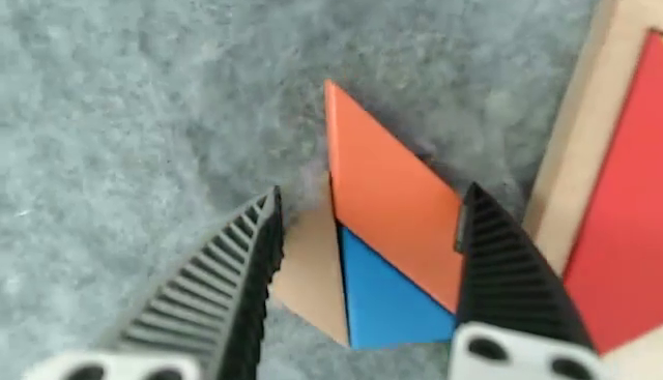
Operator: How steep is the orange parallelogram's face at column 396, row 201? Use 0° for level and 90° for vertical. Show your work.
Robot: Normal (right, down, forward): [0.00, 0.17, -0.99]
Up: [0.02, 0.25, -0.97]
Result: 5°
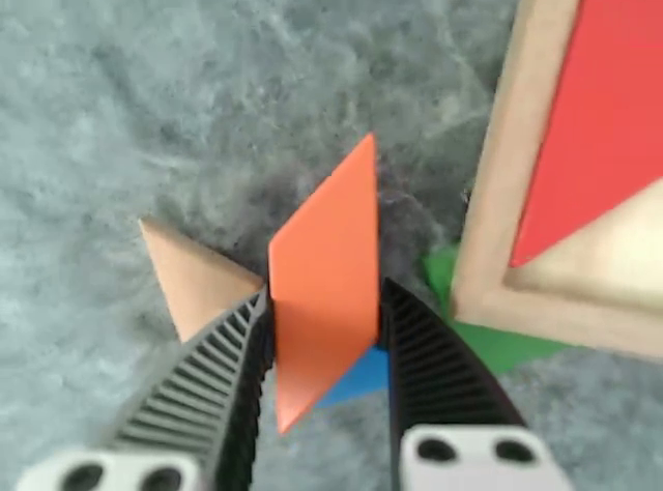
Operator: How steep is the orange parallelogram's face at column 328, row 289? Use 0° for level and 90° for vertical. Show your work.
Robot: Normal (right, down, forward): [-0.09, 0.16, -0.98]
Up: [-0.01, 0.21, -0.98]
Result: 5°
